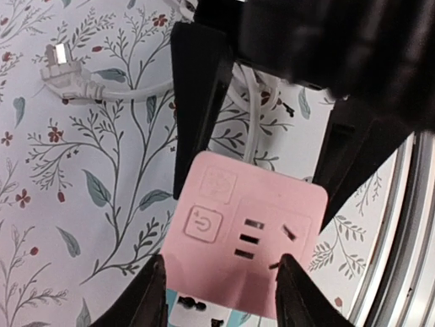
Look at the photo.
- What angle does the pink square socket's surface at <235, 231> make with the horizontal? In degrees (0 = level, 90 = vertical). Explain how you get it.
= Normal (right, down, forward): [0.01, -0.22, -0.98]
Up: [0.06, -0.21, -0.98]
Result: 3°
